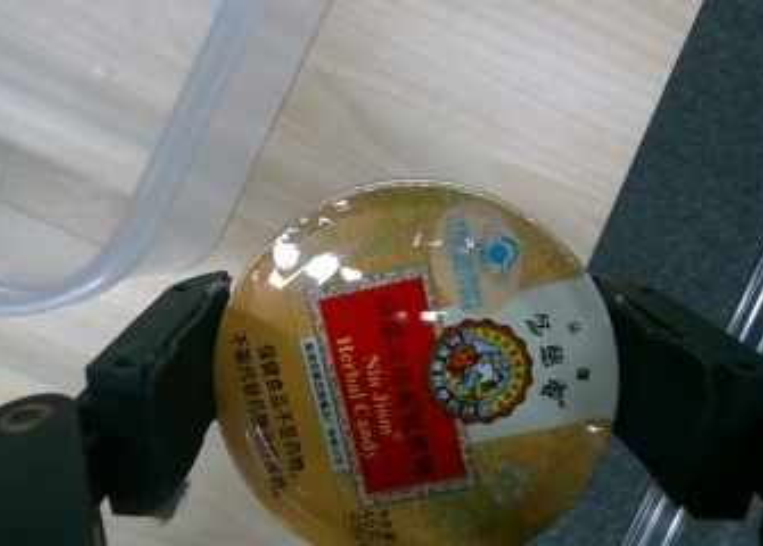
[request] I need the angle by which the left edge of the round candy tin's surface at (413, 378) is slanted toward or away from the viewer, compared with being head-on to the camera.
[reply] toward the viewer by 6 degrees
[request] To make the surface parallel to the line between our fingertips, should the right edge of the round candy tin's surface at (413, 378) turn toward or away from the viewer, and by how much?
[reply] 0 degrees
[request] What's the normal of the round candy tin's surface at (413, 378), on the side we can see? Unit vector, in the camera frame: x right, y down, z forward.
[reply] x=0.04, y=0.05, z=-1.00
